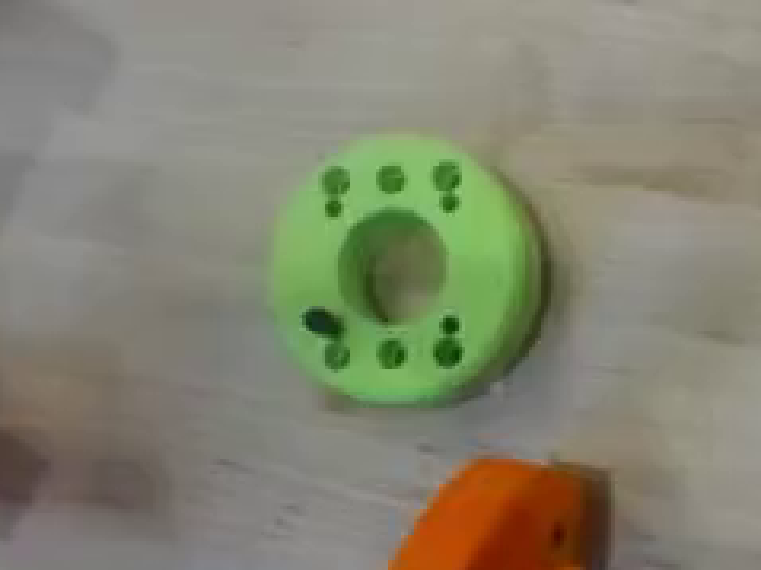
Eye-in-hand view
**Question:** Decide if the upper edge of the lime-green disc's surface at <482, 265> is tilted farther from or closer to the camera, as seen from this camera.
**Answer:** farther from the camera

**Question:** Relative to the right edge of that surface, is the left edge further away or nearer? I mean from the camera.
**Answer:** further away

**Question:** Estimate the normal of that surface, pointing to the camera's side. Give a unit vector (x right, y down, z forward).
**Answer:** (-0.47, -0.21, -0.86)

